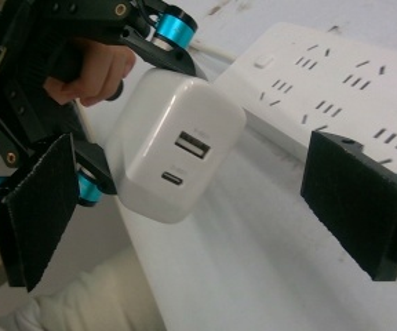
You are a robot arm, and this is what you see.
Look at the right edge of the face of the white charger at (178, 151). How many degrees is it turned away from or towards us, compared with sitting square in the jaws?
towards us by 2 degrees
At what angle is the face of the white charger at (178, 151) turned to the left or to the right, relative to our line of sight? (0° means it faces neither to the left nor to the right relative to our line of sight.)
to the right by 1 degree
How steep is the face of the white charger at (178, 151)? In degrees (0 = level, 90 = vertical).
56 degrees
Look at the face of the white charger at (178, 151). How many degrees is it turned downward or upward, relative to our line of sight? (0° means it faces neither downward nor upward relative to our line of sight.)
downward by 12 degrees
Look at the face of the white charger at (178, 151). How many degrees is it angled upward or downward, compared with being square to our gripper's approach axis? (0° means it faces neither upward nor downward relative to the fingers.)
upward by 3 degrees
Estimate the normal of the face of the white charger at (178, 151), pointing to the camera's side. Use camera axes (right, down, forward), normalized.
x=0.08, y=0.26, z=-0.96
